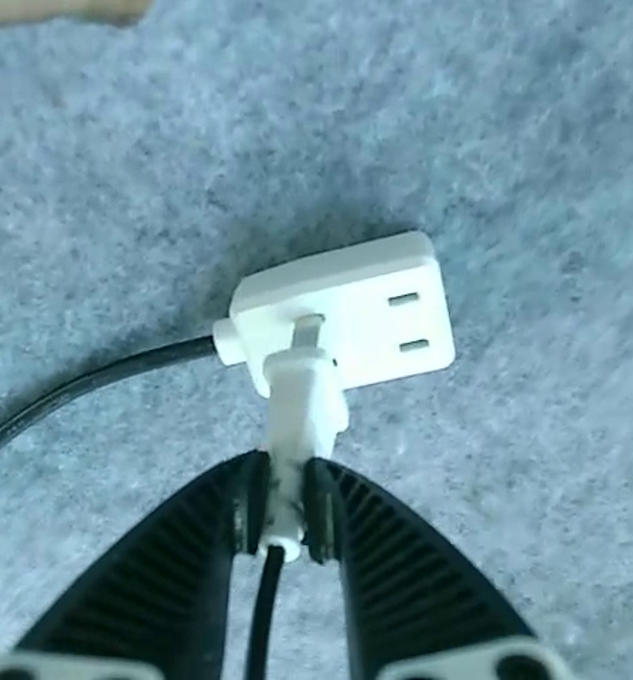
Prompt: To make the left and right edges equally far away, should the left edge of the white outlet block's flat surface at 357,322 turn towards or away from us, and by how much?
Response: Turn it 5 degrees towards us.

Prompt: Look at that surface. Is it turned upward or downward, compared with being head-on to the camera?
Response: Down.

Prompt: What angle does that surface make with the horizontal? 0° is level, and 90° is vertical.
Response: 5 degrees.

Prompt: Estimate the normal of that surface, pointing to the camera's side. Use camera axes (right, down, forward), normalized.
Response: (-0.12, 0.53, -0.84)

